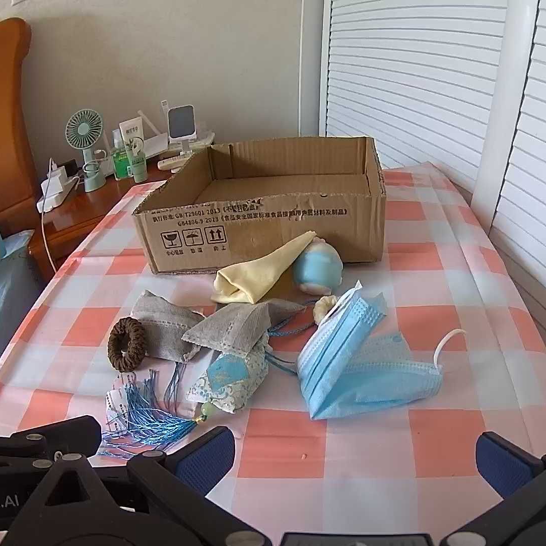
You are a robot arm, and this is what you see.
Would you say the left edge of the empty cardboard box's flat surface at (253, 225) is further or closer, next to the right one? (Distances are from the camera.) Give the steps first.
Normal (right, down, forward): [-0.10, 0.58, -0.81]
Result: Further.

